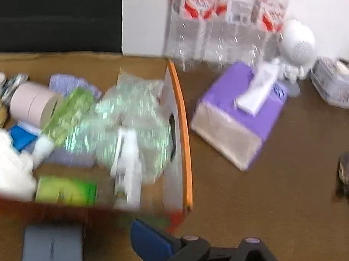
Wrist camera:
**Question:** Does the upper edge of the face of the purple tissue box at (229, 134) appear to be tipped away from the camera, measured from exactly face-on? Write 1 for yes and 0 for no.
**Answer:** 0

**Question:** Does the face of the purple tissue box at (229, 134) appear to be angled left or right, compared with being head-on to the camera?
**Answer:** Left.

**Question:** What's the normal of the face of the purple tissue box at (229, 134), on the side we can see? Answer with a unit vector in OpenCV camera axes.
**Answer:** (-0.56, 0.51, -0.66)

